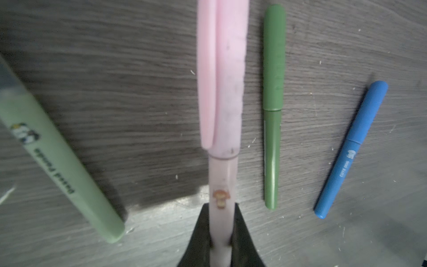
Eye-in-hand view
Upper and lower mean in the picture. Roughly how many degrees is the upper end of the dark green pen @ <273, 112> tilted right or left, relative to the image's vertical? right by 2°
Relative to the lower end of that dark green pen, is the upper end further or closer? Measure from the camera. closer
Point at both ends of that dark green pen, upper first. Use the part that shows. <276, 4> and <270, 209>
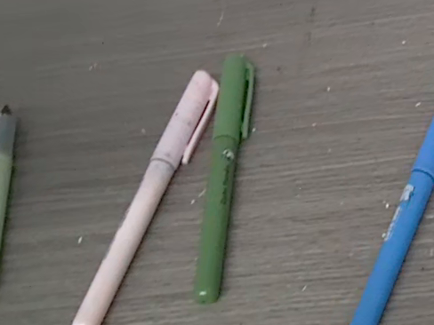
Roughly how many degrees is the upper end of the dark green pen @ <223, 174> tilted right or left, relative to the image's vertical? right by 9°
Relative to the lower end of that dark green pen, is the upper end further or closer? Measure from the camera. further
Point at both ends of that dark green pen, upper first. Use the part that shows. <242, 54> and <203, 303>
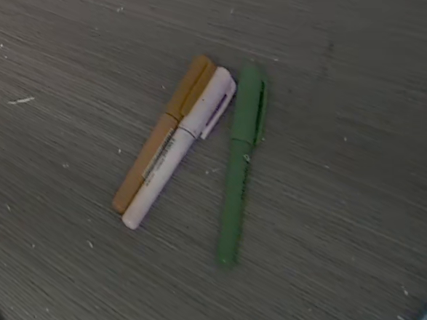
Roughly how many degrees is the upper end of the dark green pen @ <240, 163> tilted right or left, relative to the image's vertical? right by 9°
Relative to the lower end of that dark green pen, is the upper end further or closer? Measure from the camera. further
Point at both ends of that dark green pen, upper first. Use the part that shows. <256, 66> and <223, 266>
